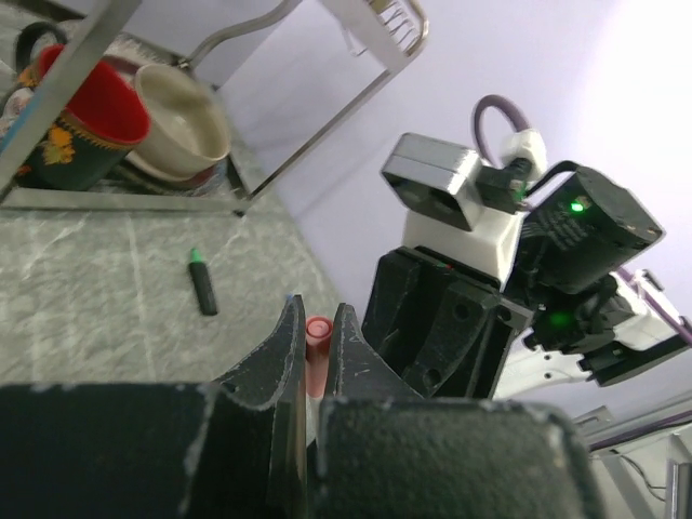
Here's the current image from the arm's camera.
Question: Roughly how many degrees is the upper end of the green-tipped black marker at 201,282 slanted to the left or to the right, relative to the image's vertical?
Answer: Left by 15°.

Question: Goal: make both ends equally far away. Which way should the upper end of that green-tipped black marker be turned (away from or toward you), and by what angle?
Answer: Turn it toward me by 23°.

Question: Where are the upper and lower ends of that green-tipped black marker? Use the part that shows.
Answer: 192,248 and 210,316

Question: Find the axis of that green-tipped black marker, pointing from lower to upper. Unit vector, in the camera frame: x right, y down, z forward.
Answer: (-0.35, -0.87, 0.34)

